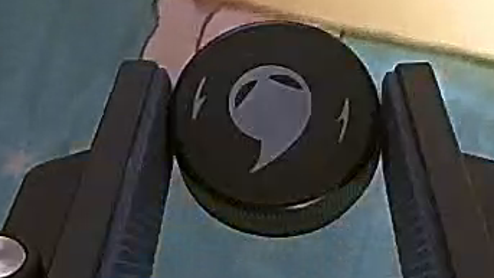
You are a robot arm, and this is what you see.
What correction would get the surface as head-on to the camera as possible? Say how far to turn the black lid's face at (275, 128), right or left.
turn it 4 deg right
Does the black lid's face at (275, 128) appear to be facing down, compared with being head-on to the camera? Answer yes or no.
no
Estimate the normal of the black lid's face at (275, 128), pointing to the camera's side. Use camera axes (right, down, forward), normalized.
(-0.09, -0.32, -0.94)
